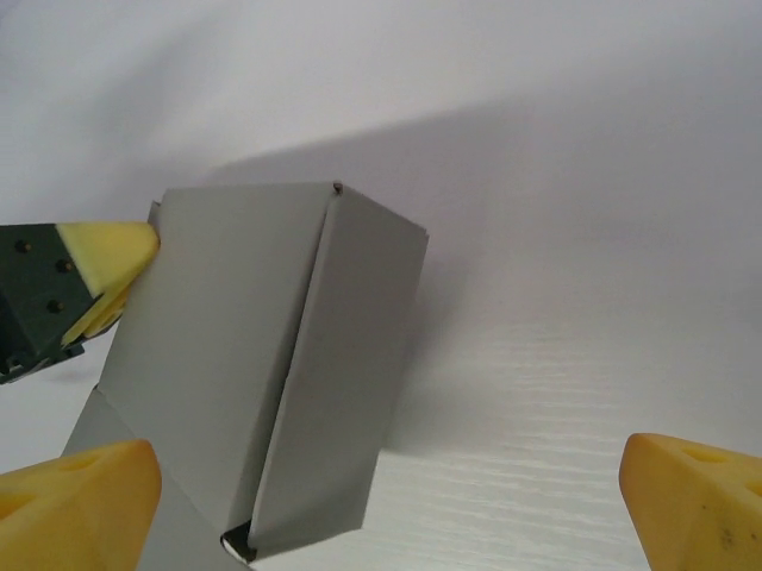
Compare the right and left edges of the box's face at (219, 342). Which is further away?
left
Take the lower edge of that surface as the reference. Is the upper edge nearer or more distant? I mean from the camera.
more distant
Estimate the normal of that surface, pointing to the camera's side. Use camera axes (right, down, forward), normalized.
[-0.66, -0.24, -0.71]
